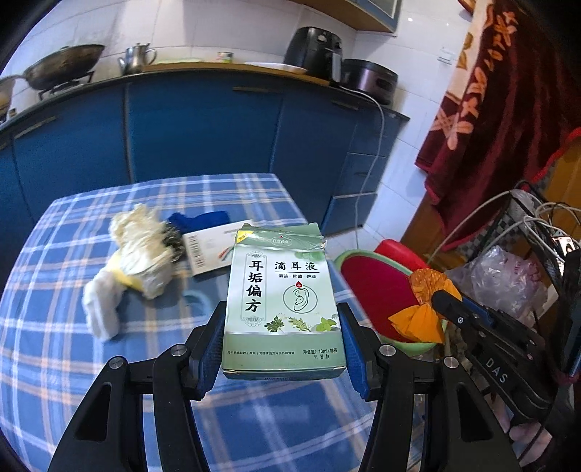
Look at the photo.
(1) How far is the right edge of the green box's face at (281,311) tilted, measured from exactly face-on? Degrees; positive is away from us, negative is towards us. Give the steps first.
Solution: Normal (right, down, forward): [0.11, -0.71, -0.69]
Result: 5
